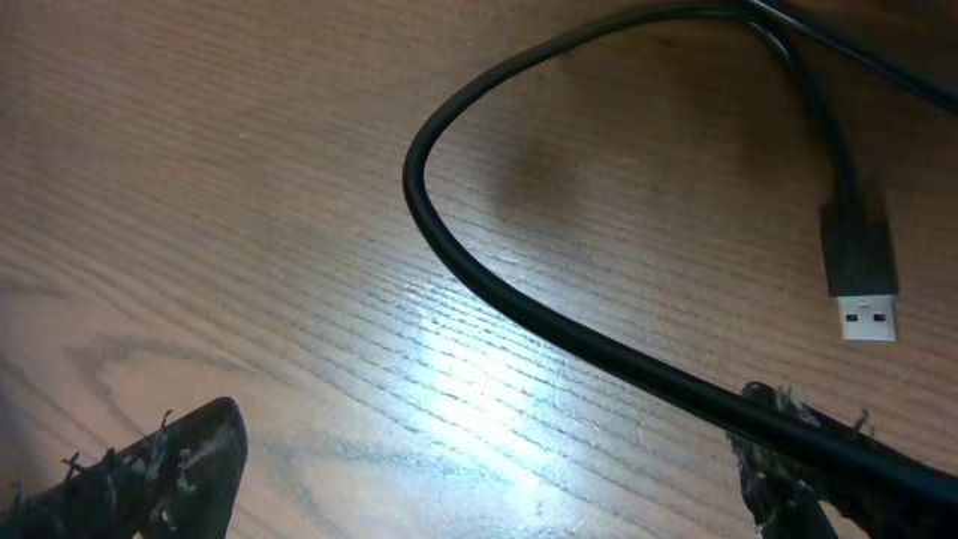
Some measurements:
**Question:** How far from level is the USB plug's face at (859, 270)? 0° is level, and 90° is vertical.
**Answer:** 2°

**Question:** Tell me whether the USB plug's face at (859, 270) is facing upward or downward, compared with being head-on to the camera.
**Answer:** Down

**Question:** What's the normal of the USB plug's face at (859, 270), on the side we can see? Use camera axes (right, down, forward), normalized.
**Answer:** [-0.29, 0.22, -0.93]

